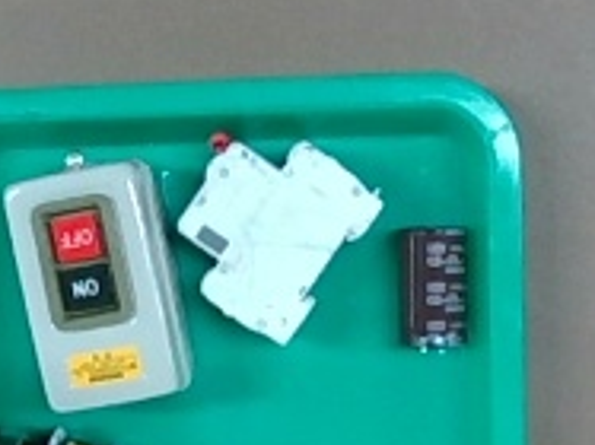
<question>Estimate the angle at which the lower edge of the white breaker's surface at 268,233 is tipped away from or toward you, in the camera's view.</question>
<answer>away from me by 1 degree</answer>
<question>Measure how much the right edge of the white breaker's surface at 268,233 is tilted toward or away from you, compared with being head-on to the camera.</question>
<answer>toward me by 4 degrees</answer>
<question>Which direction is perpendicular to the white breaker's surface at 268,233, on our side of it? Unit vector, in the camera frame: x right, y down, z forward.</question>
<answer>[-0.04, 0.00, -1.00]</answer>
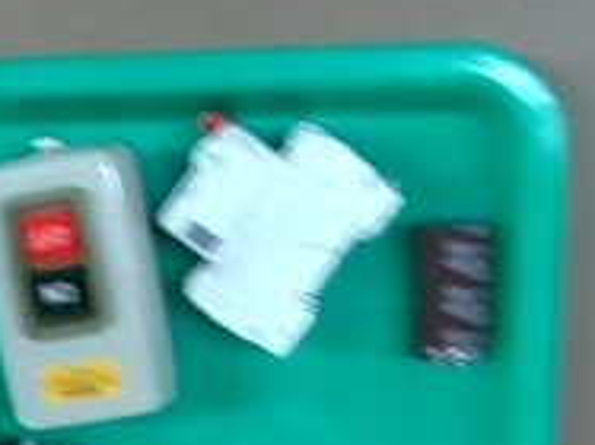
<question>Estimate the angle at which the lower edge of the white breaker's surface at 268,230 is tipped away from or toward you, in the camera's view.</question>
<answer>away from me by 5 degrees</answer>
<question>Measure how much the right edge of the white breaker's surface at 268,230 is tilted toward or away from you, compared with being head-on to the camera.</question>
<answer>toward me by 2 degrees</answer>
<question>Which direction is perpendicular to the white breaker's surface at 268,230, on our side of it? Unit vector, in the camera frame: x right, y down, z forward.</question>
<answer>[-0.01, 0.08, -1.00]</answer>
